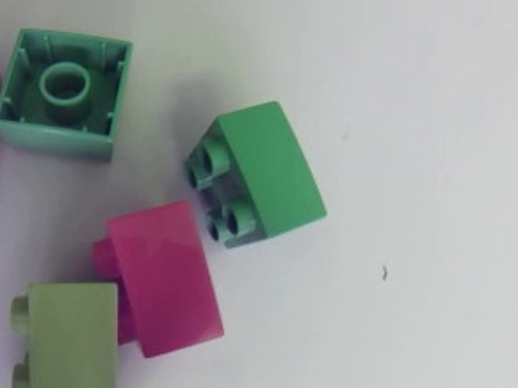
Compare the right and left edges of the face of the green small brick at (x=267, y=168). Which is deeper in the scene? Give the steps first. Normal (right, down, forward): (0.37, -0.20, -0.91)
Result: Right
